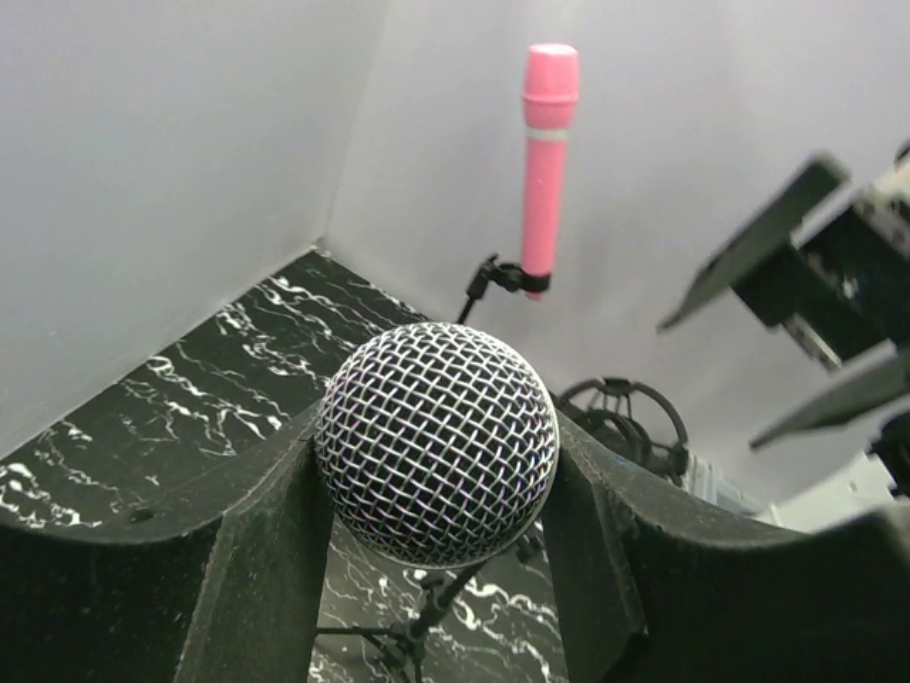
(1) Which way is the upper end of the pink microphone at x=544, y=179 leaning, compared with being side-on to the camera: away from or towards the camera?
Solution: towards
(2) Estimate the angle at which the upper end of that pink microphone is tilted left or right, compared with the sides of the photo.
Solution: 5 deg right
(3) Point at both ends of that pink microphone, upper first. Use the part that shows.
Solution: x=555, y=44 and x=533, y=299
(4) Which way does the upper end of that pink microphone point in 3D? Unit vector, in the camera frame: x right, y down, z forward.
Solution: x=-0.01, y=-0.80, z=-0.59
